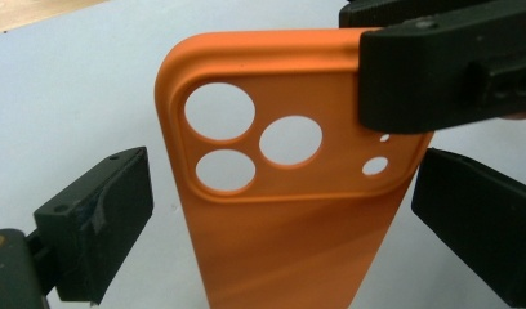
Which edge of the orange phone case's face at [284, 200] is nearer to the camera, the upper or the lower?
upper
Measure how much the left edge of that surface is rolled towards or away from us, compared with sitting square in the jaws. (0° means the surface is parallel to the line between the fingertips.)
2 degrees towards
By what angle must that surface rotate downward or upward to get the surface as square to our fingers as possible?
turn it 18 degrees up
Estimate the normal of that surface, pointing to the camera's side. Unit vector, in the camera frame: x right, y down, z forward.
x=0.07, y=0.60, z=-0.80
